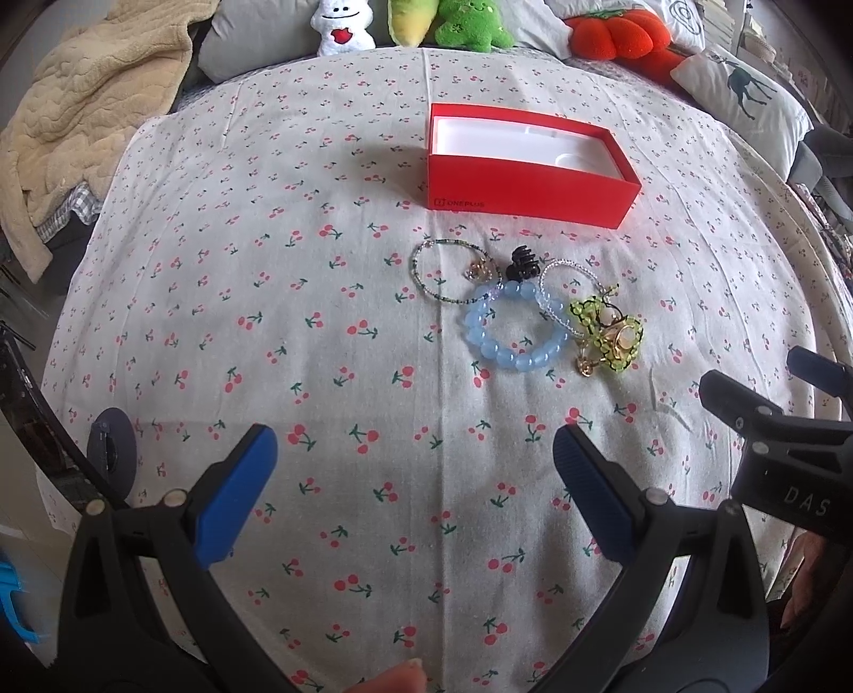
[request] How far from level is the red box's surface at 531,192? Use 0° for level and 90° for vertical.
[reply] 87 degrees.
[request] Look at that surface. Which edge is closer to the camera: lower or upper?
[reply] Upper.
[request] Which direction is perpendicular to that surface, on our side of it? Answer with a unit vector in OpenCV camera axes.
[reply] [-0.05, 0.92, -0.40]
